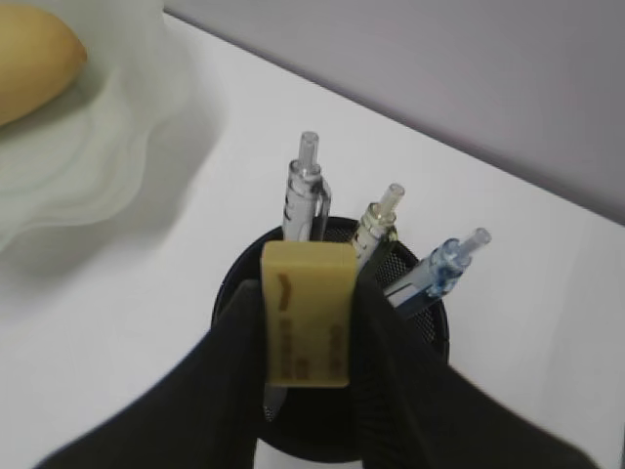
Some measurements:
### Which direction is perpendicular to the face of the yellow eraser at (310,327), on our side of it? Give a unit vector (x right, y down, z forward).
[0.00, 0.35, -0.94]

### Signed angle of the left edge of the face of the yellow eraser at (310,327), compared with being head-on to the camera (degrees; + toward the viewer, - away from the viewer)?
-1

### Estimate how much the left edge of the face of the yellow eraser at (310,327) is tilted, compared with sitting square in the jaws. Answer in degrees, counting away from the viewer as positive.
2

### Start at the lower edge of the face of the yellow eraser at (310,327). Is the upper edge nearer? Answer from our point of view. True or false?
True.

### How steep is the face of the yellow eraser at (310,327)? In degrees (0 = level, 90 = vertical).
38°.

